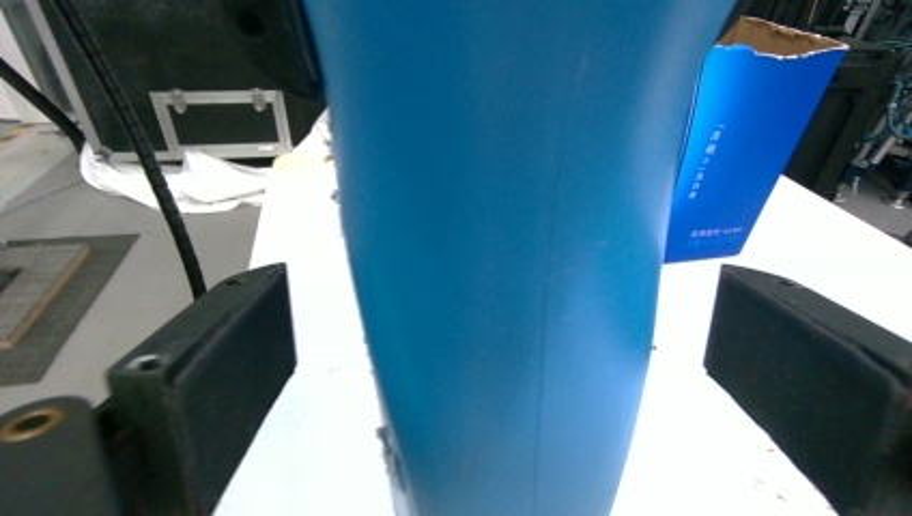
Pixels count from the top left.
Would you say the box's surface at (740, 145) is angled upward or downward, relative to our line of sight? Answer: Down
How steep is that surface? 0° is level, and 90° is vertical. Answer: 89°
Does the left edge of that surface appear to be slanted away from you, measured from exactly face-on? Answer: No
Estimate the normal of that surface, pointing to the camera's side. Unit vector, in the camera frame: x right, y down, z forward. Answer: [0.24, 0.58, -0.78]
